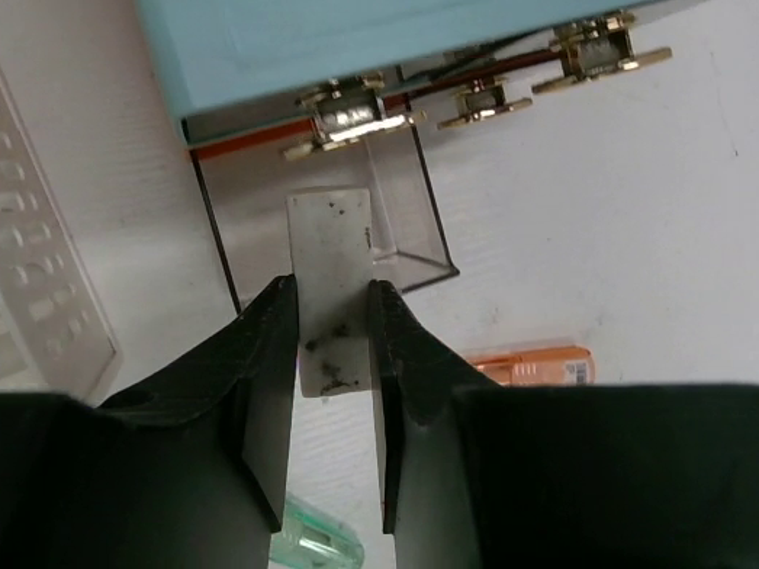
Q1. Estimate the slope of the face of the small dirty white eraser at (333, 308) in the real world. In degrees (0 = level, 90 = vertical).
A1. 13°

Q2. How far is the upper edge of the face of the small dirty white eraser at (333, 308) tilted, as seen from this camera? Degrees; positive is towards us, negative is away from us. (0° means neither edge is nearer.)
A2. 16

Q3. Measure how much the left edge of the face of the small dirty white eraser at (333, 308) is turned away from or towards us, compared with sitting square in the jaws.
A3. Towards by 3°

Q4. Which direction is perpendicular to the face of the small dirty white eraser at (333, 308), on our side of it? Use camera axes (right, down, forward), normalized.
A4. x=0.10, y=0.24, z=-0.97

